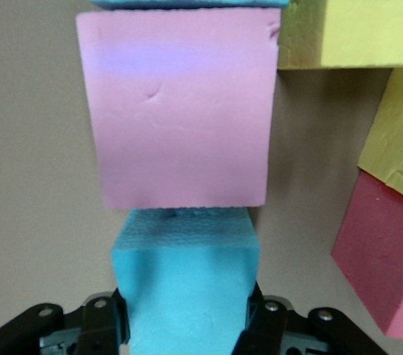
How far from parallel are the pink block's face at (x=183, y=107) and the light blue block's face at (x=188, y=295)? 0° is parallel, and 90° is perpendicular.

1 degree

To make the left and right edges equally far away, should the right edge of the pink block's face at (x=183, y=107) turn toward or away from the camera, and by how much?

turn it away from the camera by 4 degrees

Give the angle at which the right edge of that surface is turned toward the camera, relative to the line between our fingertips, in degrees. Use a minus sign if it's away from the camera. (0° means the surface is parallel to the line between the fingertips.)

0

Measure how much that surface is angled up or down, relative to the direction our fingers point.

down by 15 degrees

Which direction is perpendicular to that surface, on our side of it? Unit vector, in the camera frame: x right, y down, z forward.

x=-0.02, y=0.33, z=-0.94

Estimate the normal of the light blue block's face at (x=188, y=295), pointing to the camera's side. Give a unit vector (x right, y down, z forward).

x=0.01, y=0.32, z=-0.95

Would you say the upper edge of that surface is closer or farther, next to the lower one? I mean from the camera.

closer

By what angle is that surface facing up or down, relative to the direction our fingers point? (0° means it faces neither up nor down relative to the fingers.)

down by 14 degrees

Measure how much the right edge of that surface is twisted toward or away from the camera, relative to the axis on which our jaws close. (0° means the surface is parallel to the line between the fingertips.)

away by 2 degrees

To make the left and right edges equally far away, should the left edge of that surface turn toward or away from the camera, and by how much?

turn it toward the camera by 2 degrees

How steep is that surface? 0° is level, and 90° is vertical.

3 degrees

